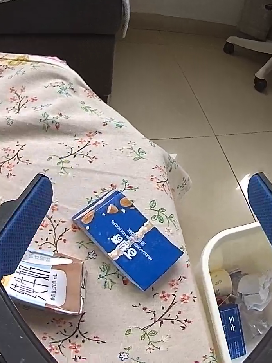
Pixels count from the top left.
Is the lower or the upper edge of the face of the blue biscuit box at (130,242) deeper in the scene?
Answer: The upper edge.
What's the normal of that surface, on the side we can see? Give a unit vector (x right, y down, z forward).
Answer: [0.11, -0.51, -0.85]
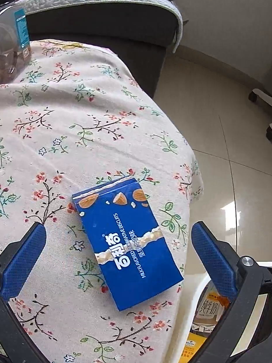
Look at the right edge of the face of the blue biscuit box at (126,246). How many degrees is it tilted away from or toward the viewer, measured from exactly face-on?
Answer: Away from the viewer by 8 deg.
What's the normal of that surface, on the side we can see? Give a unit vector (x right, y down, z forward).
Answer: [0.18, -0.44, -0.88]
